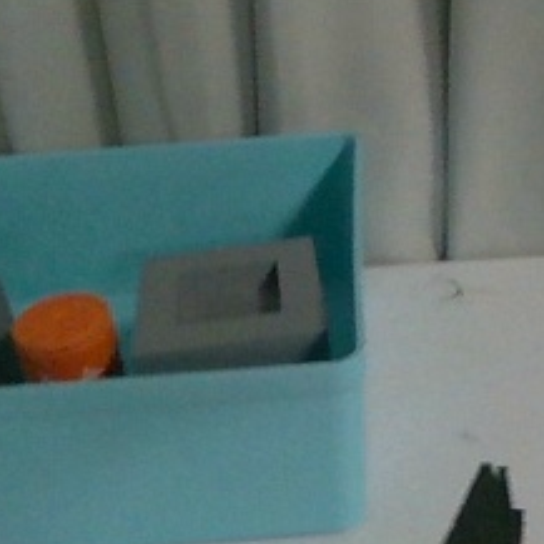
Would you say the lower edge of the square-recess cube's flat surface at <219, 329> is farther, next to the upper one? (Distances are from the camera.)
no
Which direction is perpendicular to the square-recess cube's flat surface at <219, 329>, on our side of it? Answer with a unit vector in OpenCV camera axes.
[-0.10, -0.83, -0.54]
